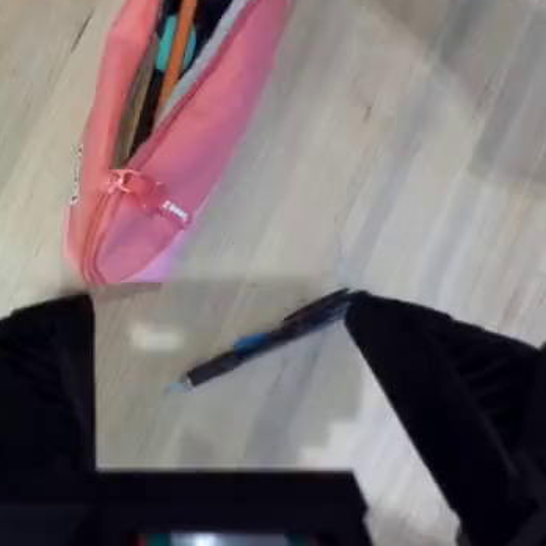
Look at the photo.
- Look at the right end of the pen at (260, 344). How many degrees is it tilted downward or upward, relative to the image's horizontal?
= Up by 28 degrees.
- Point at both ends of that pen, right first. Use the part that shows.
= (356, 294) and (170, 390)
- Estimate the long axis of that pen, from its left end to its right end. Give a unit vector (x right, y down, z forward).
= (0.86, -0.47, 0.21)
